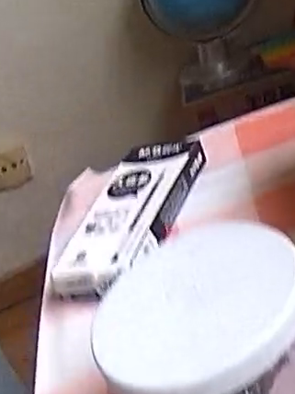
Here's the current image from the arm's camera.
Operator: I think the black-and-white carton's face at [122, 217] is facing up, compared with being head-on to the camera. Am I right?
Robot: Yes.
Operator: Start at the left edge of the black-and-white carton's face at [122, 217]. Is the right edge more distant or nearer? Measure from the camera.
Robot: Nearer.
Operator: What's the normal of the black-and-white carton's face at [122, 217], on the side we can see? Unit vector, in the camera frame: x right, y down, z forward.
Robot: [-0.33, -0.82, -0.47]
